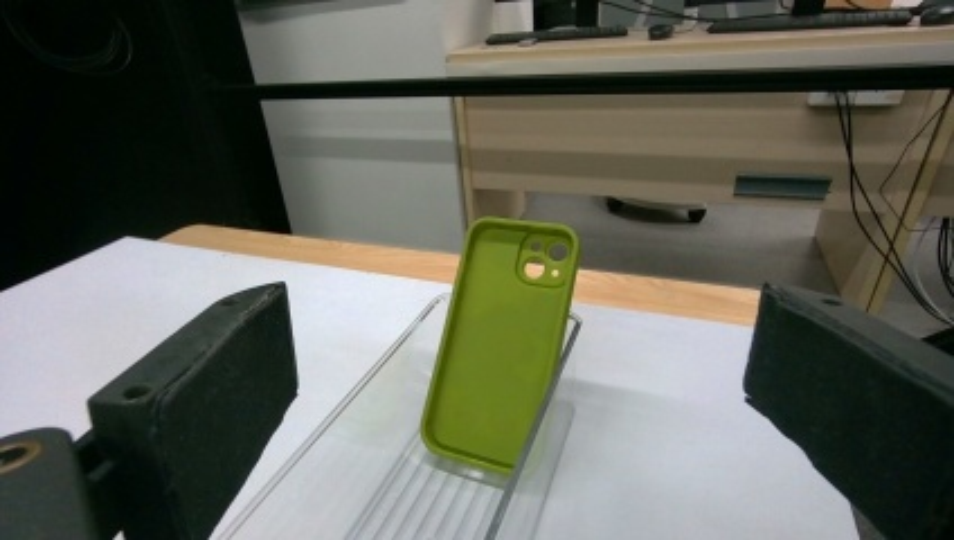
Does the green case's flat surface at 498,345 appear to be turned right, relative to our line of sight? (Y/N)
N
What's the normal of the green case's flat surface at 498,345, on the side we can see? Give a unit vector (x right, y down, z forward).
(-0.30, -0.27, -0.91)
